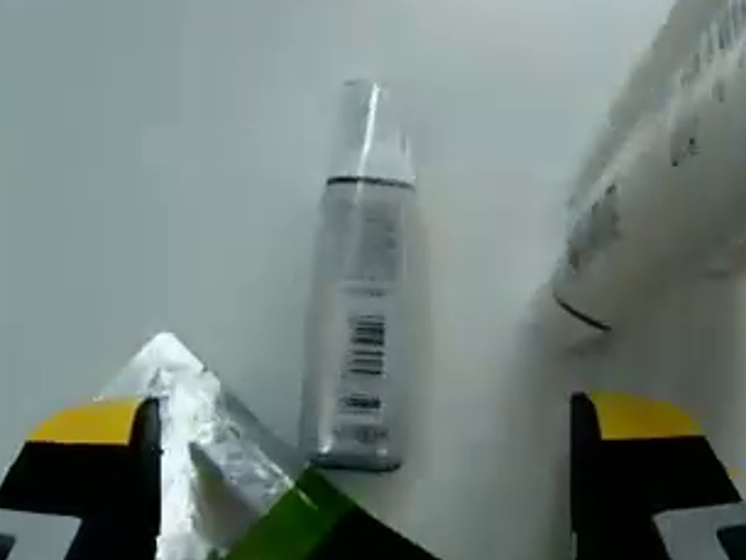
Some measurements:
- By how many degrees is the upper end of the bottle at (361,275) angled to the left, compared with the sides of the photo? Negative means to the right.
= -3
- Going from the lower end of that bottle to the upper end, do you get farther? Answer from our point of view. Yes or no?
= Yes.
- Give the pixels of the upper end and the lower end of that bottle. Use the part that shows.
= (370,81) and (351,467)
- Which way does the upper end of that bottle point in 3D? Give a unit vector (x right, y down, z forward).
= [0.03, -0.92, 0.39]
